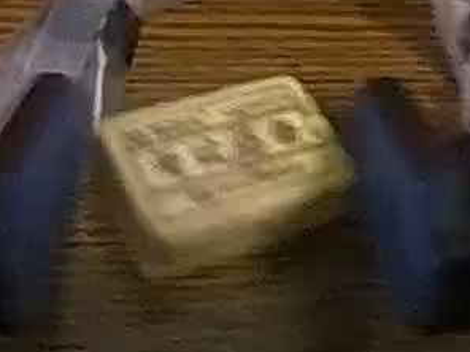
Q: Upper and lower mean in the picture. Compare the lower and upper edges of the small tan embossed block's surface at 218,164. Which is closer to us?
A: the lower edge
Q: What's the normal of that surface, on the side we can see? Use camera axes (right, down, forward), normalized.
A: [0.11, -0.57, -0.81]
